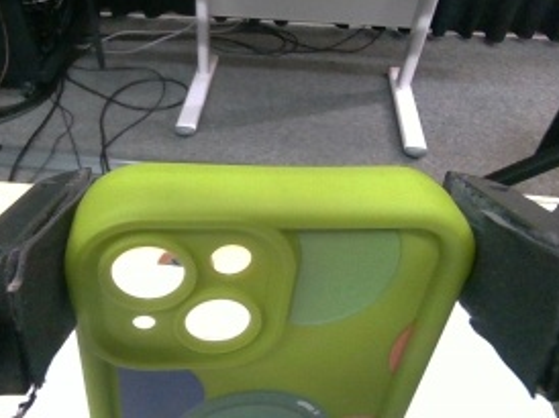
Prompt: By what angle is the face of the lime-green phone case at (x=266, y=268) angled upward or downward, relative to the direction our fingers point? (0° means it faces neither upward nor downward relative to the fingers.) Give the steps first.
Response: Normal (right, down, forward): [0.19, 0.49, -0.85]
Fingers: [-0.13, -0.38, 0.91]
Result: downward by 7 degrees

